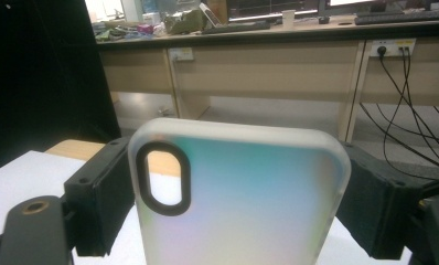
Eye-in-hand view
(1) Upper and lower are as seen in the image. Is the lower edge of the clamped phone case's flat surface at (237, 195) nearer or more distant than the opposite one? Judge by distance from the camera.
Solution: More distant.
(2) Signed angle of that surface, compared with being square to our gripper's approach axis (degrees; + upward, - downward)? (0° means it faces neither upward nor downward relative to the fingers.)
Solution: -7
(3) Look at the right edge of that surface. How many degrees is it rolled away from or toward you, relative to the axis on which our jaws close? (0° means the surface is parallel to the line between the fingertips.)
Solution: Toward me by 6 deg.
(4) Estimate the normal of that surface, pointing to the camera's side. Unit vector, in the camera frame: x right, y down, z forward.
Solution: [-0.05, 0.41, -0.91]
